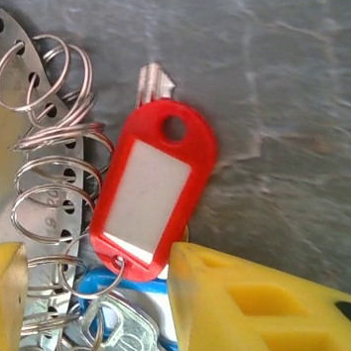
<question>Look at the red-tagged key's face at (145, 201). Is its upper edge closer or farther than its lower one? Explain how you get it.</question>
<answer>Normal (right, down, forward): x=-0.28, y=0.27, z=-0.92
Result: Closer</answer>
